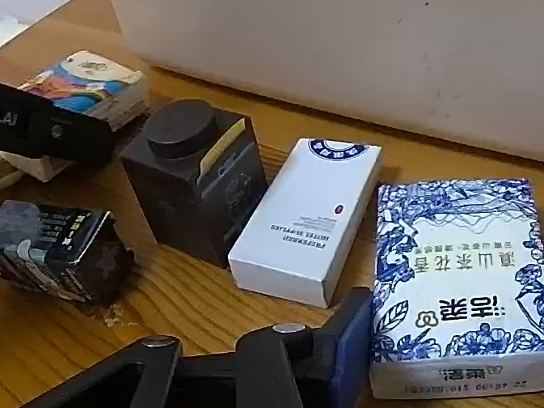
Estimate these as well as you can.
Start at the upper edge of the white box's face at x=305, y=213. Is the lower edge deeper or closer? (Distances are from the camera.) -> Closer.
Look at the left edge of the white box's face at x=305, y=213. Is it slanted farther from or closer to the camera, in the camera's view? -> Farther from the camera.
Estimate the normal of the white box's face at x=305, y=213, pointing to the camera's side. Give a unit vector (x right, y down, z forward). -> (-0.17, -0.72, -0.67)
